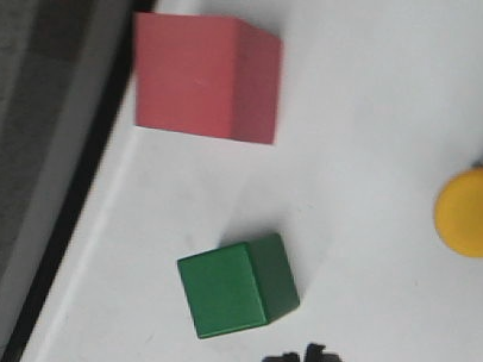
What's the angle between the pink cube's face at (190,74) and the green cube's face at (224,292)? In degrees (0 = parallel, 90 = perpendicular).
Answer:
2°
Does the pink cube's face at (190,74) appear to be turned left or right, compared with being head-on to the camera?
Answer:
left
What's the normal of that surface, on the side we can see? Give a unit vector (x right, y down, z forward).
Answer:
(-0.46, 0.06, -0.88)
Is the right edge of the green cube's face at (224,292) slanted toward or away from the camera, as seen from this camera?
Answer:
toward
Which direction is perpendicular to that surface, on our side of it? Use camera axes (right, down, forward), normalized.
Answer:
(-0.46, 0.03, -0.89)
